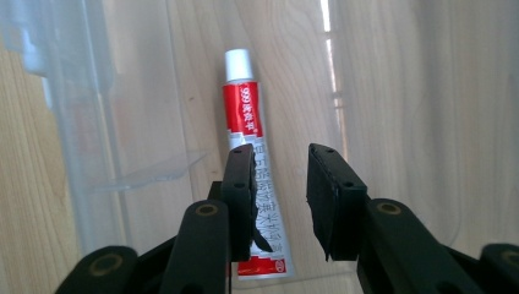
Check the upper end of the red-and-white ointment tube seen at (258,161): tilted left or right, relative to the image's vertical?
Left
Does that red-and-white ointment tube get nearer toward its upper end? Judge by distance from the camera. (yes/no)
Yes
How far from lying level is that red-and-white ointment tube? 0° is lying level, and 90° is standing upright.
7 degrees
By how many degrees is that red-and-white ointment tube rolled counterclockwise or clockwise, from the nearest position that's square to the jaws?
14 degrees counterclockwise
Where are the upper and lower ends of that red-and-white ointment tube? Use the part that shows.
(229,50) and (287,276)
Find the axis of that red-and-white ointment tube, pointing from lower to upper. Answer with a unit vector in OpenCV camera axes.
[-0.24, -0.95, -0.22]
